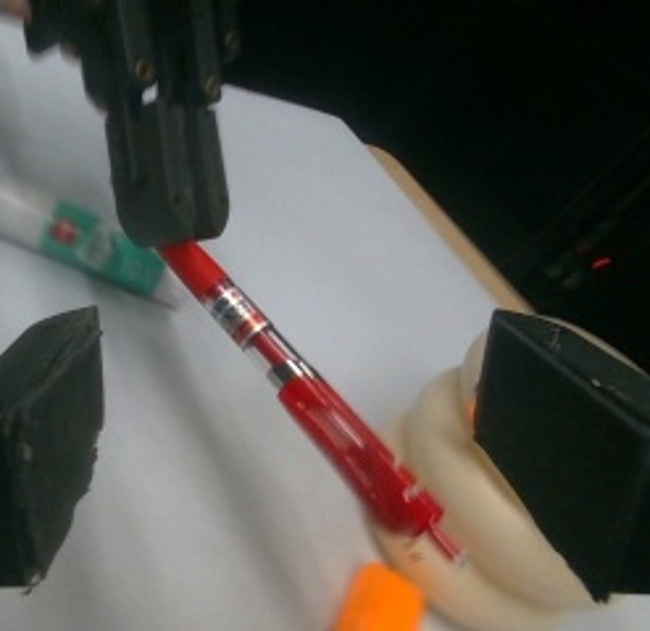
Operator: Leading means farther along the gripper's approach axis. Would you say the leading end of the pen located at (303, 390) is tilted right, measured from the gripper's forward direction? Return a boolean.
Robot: false
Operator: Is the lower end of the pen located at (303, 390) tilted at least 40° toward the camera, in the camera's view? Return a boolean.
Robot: false
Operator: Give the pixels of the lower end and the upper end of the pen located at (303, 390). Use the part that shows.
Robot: (448, 563) and (174, 237)
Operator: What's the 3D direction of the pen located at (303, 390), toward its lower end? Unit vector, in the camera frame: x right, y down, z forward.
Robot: (0.64, 0.70, -0.31)
